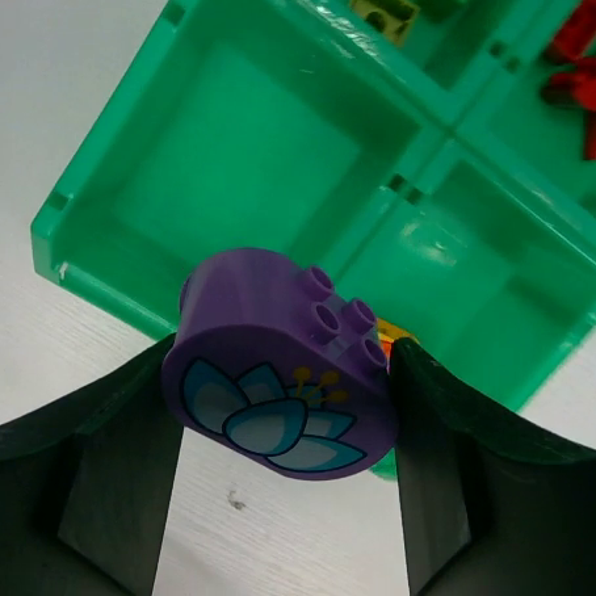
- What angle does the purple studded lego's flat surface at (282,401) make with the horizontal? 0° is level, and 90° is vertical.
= 16 degrees
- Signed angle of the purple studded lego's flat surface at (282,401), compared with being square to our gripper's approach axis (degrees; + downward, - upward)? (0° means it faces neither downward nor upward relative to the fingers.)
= -18
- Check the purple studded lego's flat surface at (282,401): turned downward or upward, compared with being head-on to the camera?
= down
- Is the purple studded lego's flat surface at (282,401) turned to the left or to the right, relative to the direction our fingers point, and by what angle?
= right by 2 degrees
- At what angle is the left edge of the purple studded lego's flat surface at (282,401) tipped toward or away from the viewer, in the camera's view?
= 0 degrees
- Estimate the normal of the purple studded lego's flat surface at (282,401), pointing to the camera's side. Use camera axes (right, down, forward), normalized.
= (0.02, 0.56, -0.83)
